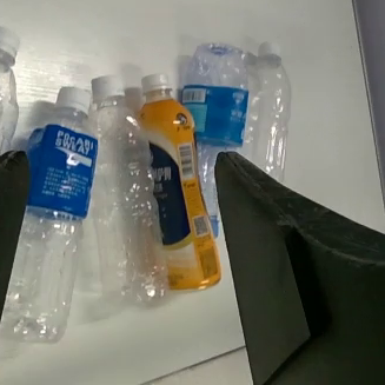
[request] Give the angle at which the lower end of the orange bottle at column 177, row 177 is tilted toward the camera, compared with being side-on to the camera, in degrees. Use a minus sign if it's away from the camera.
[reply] -1
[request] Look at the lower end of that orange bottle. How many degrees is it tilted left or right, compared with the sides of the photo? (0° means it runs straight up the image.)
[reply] 10° right
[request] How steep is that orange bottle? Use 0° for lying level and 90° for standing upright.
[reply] 2°
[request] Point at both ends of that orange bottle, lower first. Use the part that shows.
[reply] column 197, row 289 and column 158, row 73
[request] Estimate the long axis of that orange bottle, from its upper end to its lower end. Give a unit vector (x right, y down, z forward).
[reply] (0.17, 0.98, 0.06)
